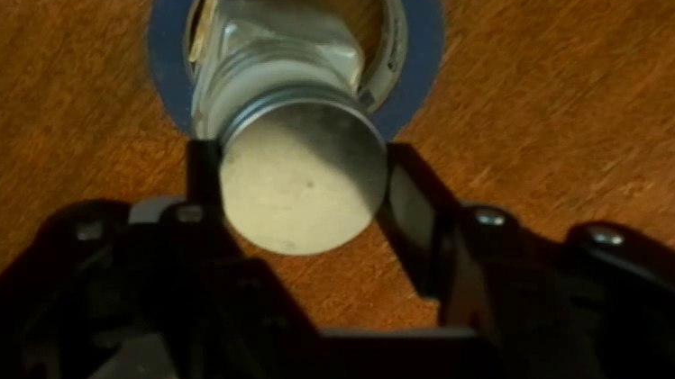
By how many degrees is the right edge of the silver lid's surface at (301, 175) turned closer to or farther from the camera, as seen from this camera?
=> 8° farther
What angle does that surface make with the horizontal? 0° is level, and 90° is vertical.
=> 7°
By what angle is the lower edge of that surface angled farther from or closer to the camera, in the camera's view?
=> 24° farther
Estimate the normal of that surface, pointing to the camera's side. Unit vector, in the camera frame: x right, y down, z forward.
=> x=0.17, y=0.42, z=-0.89
